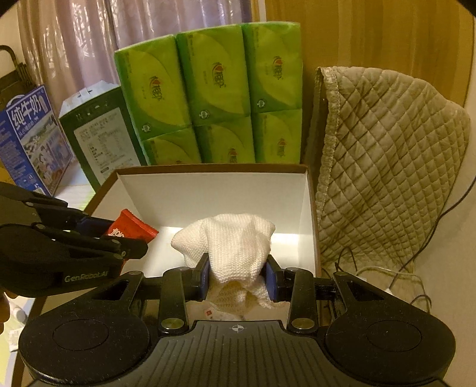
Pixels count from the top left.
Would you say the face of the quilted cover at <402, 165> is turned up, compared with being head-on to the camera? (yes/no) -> no
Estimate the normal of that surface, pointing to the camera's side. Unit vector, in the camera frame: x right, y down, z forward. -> (-0.06, 0.57, -0.82)
